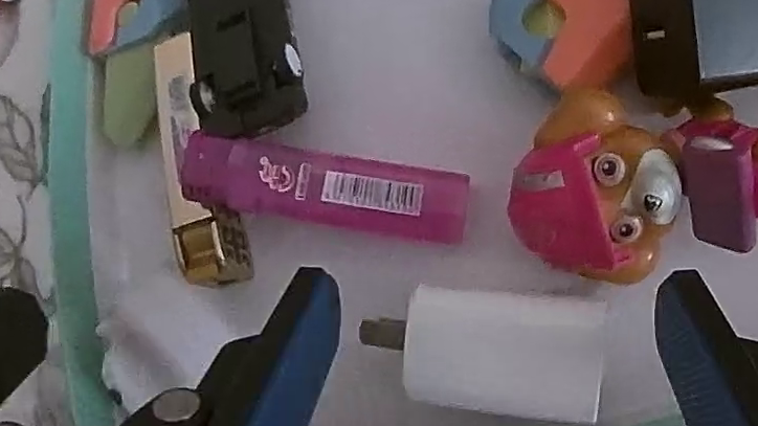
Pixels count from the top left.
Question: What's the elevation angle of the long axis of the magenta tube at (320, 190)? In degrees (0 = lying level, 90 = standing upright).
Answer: 16°

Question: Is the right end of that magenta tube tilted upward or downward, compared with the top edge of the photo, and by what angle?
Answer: 11° down

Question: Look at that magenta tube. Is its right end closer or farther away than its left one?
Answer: closer

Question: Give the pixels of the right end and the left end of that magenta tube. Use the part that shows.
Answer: (467, 216) and (175, 160)

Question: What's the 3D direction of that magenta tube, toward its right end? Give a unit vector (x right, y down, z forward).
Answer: x=0.98, y=0.17, z=-0.09

